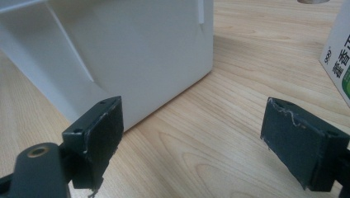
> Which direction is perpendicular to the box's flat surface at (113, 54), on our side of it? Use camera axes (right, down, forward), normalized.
[0.65, 0.46, -0.60]
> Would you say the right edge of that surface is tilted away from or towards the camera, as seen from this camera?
Away.
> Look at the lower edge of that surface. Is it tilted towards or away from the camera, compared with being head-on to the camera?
Away.
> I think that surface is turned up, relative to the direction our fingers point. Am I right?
Nope.
